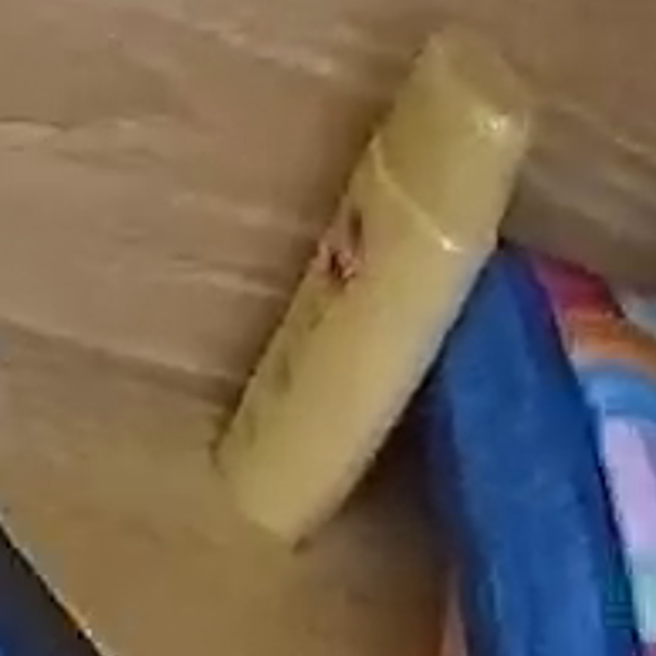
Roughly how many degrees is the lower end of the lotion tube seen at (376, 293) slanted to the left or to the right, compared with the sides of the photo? 26° left
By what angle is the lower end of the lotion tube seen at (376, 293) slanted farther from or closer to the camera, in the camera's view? 26° farther
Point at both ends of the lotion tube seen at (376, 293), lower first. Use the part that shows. (250, 531) and (487, 48)
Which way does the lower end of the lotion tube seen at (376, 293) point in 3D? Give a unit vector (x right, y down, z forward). x=-0.41, y=0.79, z=0.46
